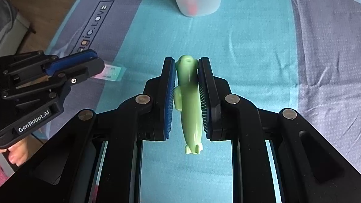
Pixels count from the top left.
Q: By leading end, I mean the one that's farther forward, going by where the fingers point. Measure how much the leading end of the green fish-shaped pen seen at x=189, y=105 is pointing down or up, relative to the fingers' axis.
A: Up by 55°
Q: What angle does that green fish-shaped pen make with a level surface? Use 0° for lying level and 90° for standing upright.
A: 20°
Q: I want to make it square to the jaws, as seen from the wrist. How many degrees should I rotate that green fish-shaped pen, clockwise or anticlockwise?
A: Turn it clockwise by 6°
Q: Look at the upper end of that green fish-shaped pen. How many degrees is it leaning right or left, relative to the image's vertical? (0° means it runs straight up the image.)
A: Left by 5°
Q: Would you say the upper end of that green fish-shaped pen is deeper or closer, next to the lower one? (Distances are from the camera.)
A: Closer
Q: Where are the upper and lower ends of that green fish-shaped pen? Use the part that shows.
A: x=185, y=55 and x=194, y=154
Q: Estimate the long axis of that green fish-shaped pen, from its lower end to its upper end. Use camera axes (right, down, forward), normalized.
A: [-0.08, -0.99, -0.11]
